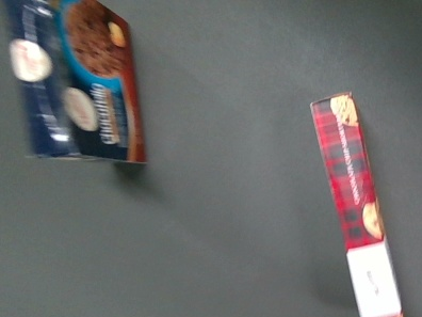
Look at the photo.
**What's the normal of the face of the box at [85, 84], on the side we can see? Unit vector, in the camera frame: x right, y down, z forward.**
x=0.91, y=-0.09, z=-0.40

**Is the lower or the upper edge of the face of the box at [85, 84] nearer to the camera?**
Lower.

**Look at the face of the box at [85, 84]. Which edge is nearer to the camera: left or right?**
Left.

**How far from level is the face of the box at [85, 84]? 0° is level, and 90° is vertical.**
86 degrees.

